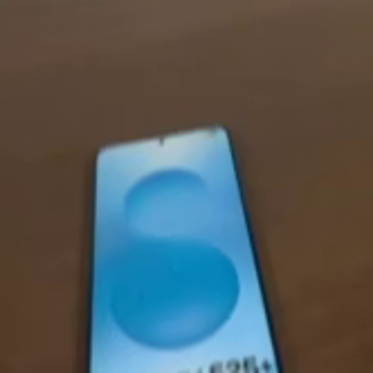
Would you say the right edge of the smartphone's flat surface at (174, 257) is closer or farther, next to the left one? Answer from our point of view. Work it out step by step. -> Normal (right, down, forward): (-0.14, -0.71, -0.68)
Result: closer
